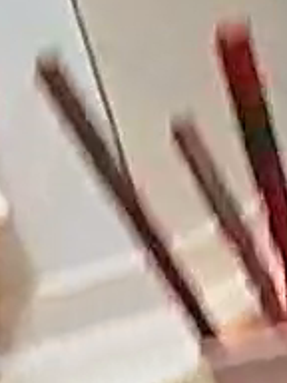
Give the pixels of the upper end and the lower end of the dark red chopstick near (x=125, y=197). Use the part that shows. (x=40, y=56) and (x=211, y=340)
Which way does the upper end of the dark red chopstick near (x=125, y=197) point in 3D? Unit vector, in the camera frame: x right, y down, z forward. (-0.50, -0.86, -0.12)
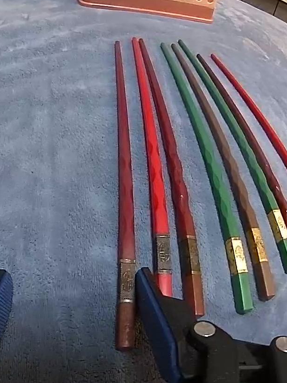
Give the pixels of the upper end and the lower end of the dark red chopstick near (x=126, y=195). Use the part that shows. (x=116, y=41) and (x=125, y=350)
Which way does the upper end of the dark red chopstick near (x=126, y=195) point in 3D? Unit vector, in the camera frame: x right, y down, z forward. (-0.06, -0.83, 0.55)
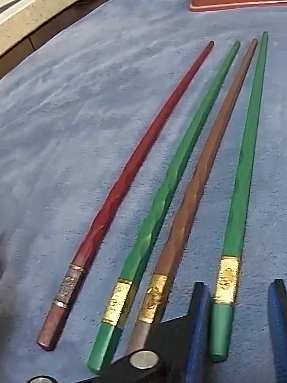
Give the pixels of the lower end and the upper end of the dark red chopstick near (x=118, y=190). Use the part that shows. (x=43, y=349) and (x=212, y=41)
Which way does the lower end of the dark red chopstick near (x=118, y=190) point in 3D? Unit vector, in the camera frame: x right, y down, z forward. (-0.39, 0.76, -0.52)
